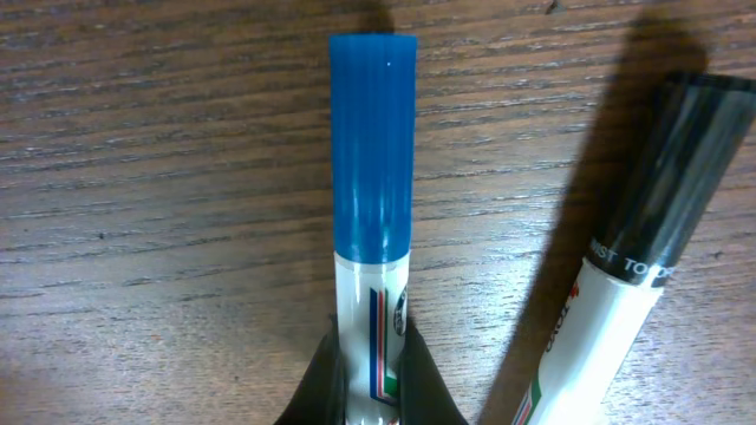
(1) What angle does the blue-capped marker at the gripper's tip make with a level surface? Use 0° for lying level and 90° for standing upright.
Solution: 5 degrees
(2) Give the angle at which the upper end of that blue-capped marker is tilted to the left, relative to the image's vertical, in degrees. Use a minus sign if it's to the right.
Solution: -1
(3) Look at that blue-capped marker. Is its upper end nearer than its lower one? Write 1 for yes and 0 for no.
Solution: 1
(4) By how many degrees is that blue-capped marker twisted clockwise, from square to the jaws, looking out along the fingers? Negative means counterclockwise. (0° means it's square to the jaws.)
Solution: 1
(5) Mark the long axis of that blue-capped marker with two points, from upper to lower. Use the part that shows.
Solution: column 376, row 34 and column 371, row 424
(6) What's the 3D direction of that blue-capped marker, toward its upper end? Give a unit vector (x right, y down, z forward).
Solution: (0.02, -0.95, -0.33)
